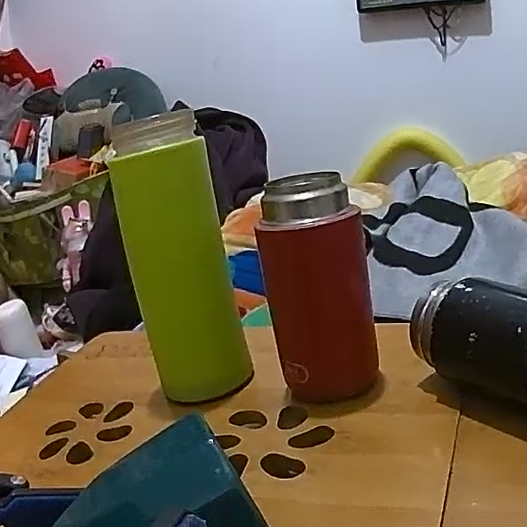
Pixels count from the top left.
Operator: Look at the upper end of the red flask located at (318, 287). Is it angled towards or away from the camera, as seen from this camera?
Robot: Towards the camera
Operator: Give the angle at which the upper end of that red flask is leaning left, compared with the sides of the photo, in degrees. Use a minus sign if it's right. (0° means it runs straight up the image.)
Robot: 7
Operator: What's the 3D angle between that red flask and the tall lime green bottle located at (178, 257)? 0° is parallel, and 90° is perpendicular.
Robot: 2 deg
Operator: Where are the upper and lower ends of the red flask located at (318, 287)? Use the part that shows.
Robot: (306, 173) and (333, 401)
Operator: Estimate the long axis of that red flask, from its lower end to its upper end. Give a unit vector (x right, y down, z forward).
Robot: x=-0.14, y=-0.96, z=-0.22
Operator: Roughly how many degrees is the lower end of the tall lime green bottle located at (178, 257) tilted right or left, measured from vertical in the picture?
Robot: 10 deg right
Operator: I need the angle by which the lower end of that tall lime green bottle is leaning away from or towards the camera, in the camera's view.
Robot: 13 deg away from the camera
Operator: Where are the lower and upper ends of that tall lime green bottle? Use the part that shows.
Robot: (208, 399) and (160, 114)
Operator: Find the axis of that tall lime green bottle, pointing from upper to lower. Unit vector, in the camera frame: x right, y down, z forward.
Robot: x=0.14, y=0.96, z=0.25
